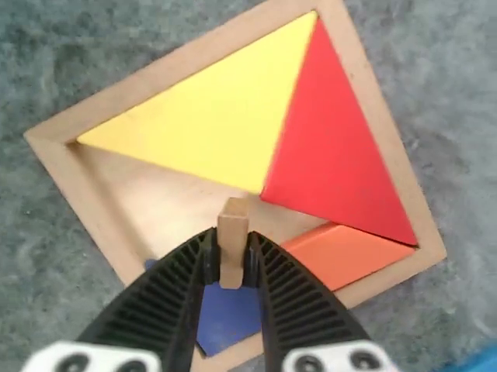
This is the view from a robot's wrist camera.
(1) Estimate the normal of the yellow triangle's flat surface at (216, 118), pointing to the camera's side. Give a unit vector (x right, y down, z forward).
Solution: [0.08, 0.19, -0.98]
